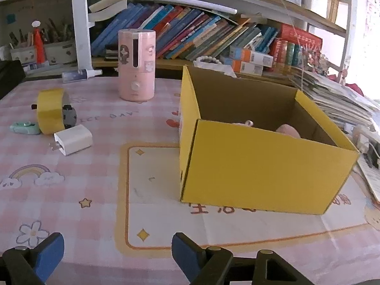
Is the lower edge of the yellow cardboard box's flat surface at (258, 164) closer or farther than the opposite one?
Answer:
Farther
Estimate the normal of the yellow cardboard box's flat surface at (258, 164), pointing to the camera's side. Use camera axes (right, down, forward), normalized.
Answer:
[0.07, 0.55, -0.83]
